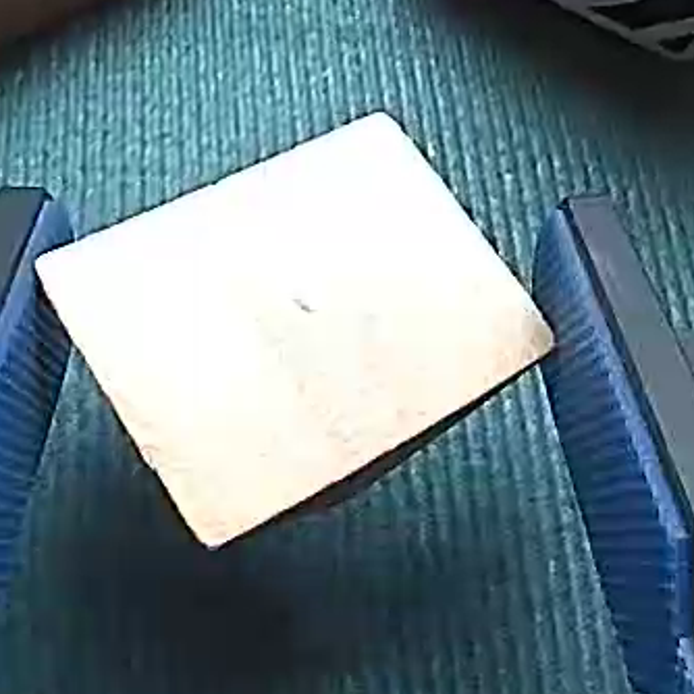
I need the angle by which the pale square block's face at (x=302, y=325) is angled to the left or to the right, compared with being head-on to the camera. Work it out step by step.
Normal (right, down, forward): x=0.14, y=-0.35, z=-0.92
Result: right by 7 degrees
